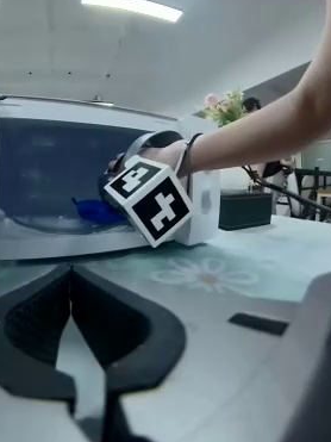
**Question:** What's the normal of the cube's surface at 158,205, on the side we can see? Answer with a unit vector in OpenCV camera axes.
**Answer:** [0.50, 0.33, -0.80]

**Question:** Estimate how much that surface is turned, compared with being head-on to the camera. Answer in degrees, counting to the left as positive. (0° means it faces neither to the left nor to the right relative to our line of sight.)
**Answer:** -30

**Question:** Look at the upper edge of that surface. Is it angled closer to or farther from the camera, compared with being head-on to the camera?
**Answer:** Closer.

